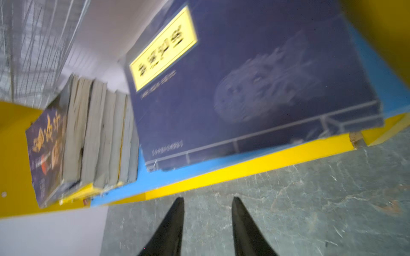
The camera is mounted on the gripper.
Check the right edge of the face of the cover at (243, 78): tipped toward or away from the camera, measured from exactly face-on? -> toward
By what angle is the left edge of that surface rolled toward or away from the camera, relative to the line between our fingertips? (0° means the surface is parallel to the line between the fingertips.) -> away by 36°
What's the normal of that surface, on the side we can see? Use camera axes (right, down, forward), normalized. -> (-0.59, 0.09, -0.80)
